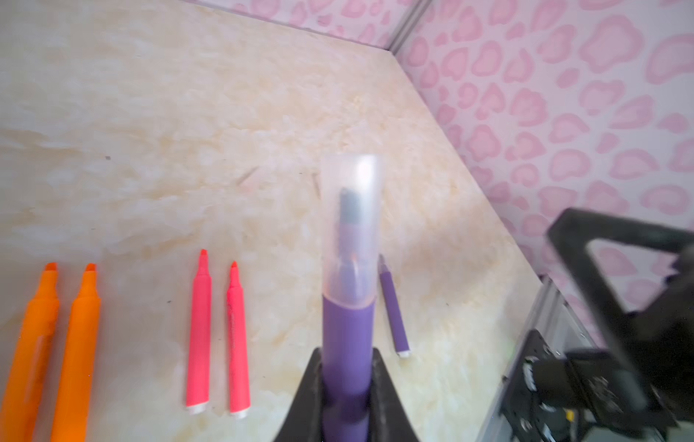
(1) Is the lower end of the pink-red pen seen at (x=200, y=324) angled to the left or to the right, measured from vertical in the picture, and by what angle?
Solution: to the left by 2 degrees
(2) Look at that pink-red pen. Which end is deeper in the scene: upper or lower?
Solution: the upper end
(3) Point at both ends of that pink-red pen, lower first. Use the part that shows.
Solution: (x=196, y=413) and (x=203, y=249)
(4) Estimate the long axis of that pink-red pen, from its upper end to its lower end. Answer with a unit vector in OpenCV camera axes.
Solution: (0.19, 0.90, -0.40)
